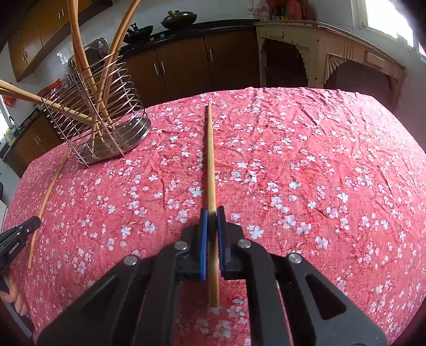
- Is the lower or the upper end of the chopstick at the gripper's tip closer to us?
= lower
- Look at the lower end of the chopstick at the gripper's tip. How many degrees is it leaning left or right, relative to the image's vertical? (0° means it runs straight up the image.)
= 1° right
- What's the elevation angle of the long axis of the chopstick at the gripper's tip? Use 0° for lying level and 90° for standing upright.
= 0°
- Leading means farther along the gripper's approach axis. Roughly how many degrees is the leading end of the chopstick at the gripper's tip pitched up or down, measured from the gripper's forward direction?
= 35° up
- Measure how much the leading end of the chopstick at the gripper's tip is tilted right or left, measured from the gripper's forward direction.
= 2° left
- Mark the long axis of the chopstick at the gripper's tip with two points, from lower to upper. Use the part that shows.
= 214,307 and 209,102
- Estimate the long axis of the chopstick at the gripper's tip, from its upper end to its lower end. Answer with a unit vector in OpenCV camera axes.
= x=0.03, y=0.77, z=-0.64
